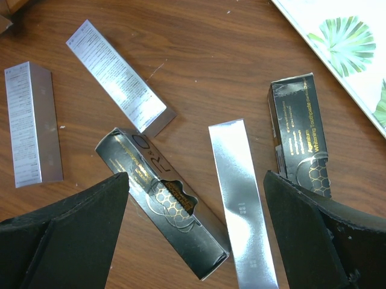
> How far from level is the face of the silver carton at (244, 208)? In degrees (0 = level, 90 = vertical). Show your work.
Normal (right, down, forward): x=-0.26, y=-0.09, z=-0.96
Up: x=-0.25, y=-0.10, z=-0.96
Result: 0°
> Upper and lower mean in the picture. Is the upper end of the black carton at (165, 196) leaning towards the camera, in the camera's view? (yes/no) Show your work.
Ends: upper (112, 130); lower (221, 264)
Axis, lower to upper (right, down, forward): x=-0.65, y=-0.72, z=0.23
Result: no
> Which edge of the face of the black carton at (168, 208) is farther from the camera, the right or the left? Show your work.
Normal (right, down, forward): x=-0.27, y=-0.08, z=-0.96
Result: the left edge
